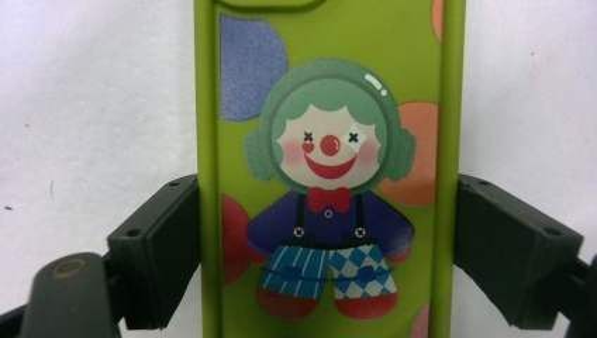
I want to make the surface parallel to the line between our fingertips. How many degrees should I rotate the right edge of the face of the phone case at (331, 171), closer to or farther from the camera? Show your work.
Normal (right, down, forward): (-0.01, 0.09, -1.00)
Line between the fingertips: (1.00, 0.00, 0.00)
Result: turn it farther from the camera by 1°

